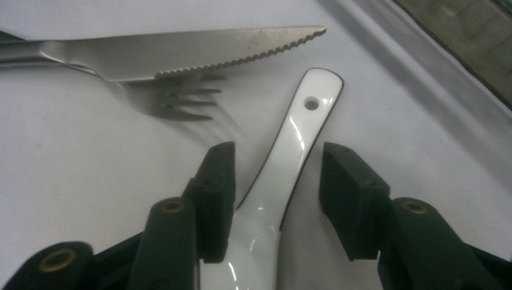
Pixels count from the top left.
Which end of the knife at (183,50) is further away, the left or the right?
left
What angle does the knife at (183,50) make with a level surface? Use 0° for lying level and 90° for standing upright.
3°
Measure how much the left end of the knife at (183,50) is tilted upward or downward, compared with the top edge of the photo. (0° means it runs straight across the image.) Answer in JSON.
{"direction": "down", "degrees": 4}
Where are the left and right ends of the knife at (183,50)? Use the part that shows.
(0,65) and (325,40)
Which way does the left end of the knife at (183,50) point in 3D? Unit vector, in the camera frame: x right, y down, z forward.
x=-0.98, y=0.01, z=0.18
